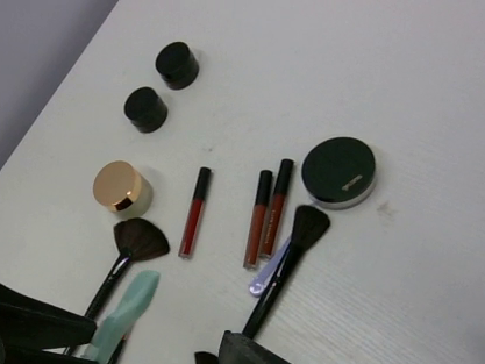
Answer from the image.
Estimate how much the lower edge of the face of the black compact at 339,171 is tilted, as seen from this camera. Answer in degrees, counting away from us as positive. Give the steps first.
Normal (right, down, forward): x=-0.28, y=-0.42, z=-0.86
Result: -26

